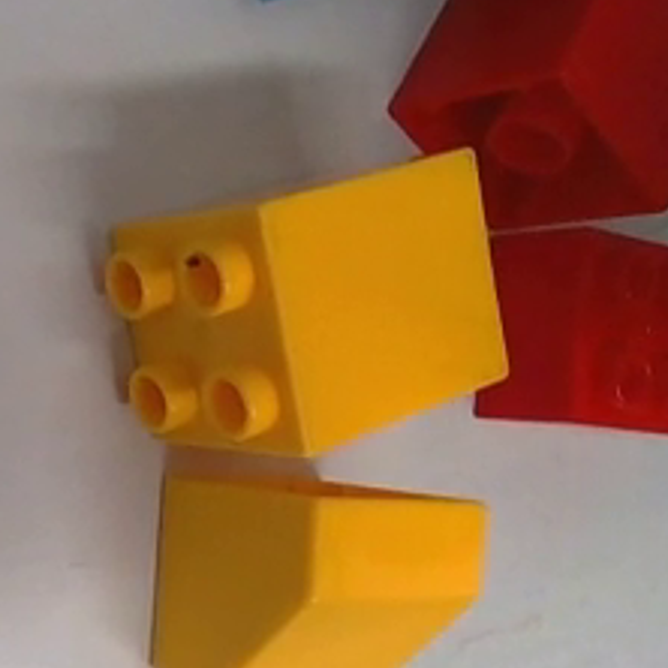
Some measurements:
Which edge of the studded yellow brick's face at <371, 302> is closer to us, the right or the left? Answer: left
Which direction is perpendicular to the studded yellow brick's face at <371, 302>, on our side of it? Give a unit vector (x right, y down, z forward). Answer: [0.69, 0.00, -0.72]
